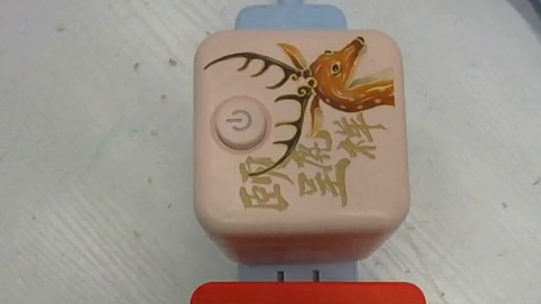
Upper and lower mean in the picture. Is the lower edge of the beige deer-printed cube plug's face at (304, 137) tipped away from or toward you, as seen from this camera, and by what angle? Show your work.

Normal (right, down, forward): (-0.05, -0.33, -0.94)
Result: toward by 21 degrees

